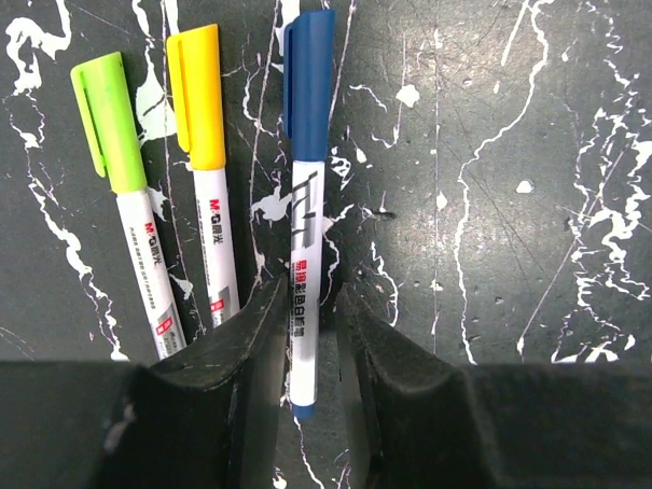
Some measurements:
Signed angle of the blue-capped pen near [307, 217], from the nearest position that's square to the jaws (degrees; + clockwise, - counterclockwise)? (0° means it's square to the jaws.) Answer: 1
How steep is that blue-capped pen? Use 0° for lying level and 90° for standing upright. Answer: 0°.
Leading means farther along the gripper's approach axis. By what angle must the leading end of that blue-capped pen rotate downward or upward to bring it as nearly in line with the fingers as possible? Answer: Turn it down by 61°.
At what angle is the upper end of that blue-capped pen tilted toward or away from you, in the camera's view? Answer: Toward by 23°.
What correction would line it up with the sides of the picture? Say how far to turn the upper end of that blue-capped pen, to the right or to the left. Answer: Turn it left by 1°.
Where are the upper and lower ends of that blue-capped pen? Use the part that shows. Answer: [310, 9] and [304, 417]
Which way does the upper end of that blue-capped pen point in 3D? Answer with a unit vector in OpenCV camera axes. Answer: x=0.03, y=-0.93, z=-0.38
